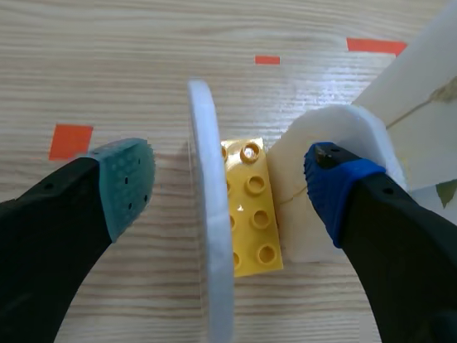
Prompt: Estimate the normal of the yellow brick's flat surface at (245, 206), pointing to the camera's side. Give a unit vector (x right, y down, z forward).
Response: x=0.13, y=-0.22, z=-0.97

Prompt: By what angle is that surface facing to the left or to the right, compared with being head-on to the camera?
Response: 10 deg right.

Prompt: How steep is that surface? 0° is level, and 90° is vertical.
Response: 4 deg.

